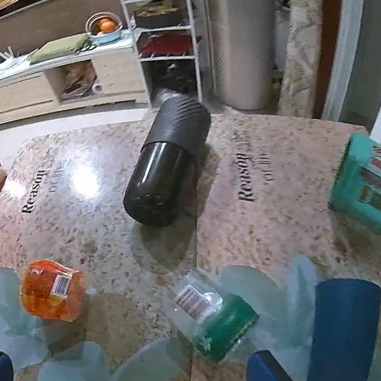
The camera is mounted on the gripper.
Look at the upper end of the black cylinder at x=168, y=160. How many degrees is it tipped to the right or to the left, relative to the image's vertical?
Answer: Right by 20 degrees.
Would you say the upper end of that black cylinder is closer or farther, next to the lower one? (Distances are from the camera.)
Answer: Farther.
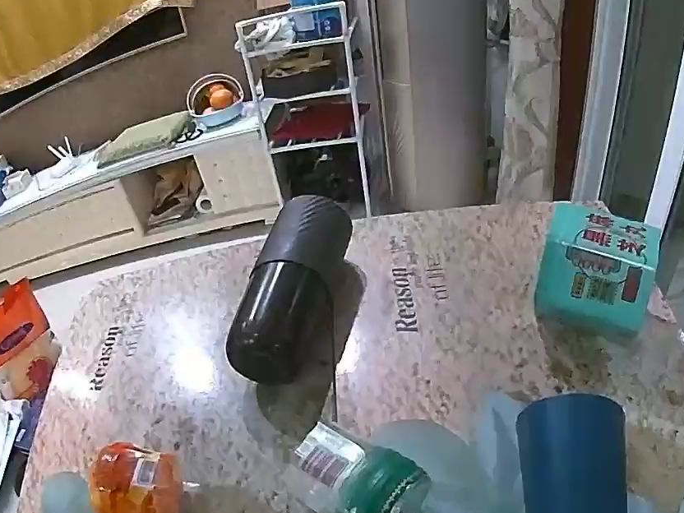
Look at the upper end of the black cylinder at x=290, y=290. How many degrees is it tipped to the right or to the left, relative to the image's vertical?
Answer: Right by 18 degrees.
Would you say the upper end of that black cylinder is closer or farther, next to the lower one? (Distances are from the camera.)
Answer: Farther.
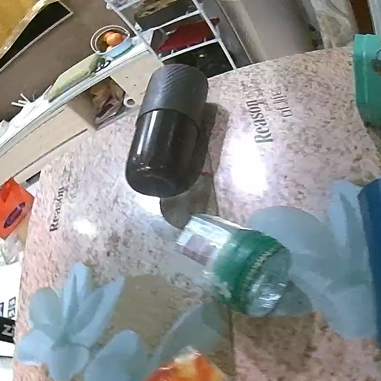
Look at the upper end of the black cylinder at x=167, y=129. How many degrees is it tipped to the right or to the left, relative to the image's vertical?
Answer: Right by 12 degrees.
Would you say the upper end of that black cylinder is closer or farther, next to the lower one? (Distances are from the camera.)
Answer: Farther.
